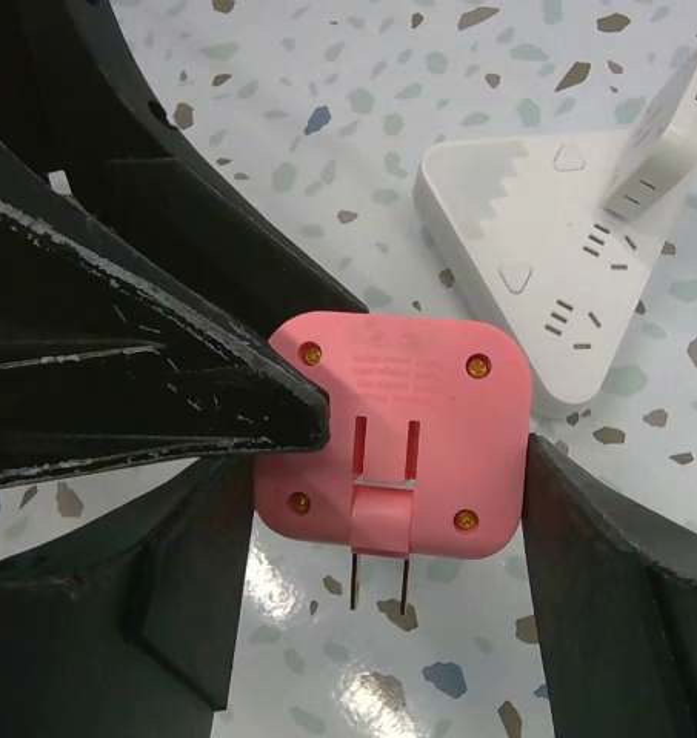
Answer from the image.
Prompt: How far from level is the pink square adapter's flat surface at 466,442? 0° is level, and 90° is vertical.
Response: 17 degrees.

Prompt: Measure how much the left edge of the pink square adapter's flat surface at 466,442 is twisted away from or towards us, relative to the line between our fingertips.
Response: 7 degrees away.

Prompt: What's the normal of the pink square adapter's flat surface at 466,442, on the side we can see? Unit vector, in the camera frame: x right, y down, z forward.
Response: (-0.20, -0.05, -0.98)

